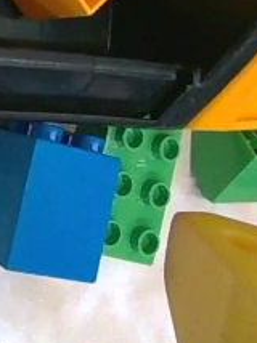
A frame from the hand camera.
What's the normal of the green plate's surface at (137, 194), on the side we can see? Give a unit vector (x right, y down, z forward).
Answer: x=0.61, y=0.14, z=-0.78
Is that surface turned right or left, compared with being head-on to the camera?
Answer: right
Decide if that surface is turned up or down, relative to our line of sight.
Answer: down
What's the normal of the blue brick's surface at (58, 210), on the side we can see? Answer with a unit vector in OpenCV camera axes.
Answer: x=0.59, y=0.15, z=-0.79
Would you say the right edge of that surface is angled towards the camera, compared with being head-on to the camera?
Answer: no
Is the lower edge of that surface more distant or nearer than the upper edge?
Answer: more distant
